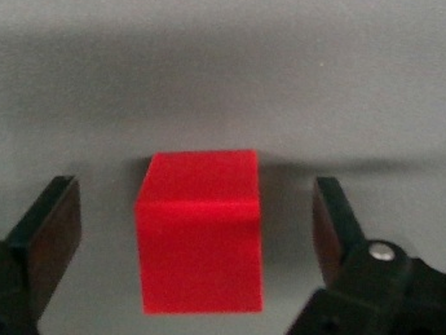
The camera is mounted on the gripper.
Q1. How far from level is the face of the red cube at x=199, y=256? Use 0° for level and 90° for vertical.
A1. 0 degrees

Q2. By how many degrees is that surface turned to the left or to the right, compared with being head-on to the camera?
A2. 3 degrees to the left

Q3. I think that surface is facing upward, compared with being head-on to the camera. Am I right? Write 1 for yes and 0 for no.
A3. 0

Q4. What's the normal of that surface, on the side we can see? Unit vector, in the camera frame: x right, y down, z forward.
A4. (-0.01, 0.40, -0.92)

